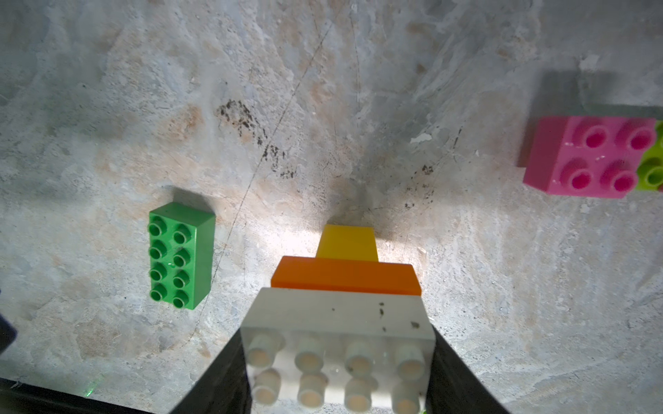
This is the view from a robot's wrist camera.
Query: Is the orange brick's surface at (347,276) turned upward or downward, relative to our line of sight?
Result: up
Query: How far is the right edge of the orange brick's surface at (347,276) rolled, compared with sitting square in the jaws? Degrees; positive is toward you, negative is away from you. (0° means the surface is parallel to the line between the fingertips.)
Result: -1
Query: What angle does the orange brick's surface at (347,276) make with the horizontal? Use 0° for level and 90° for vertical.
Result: 89 deg
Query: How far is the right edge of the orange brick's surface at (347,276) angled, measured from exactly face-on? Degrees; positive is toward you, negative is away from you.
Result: -4
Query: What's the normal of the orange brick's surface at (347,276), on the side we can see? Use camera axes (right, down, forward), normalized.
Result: (0.01, -0.93, -0.37)
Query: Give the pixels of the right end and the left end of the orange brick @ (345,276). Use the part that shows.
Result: (420,280) and (272,271)
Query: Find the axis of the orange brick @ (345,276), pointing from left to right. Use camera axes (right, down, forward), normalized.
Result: (1.00, 0.04, -0.09)
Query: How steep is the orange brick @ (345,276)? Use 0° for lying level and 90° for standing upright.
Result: 1 deg
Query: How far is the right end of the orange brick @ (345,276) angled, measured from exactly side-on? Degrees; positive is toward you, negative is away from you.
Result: 1
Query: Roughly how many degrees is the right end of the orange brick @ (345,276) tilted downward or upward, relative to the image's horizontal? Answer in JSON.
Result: {"direction": "down", "degrees": 3}
